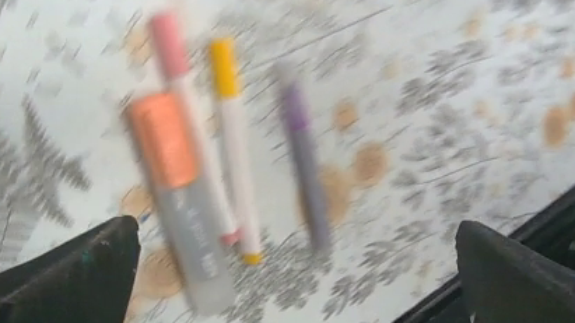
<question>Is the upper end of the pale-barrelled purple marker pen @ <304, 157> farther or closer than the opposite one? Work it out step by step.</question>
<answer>Ends: upper <283, 61>; lower <324, 253>
Axis, lower to upper (right, down, forward): [-0.21, -0.95, -0.23]
Result: Closer.</answer>
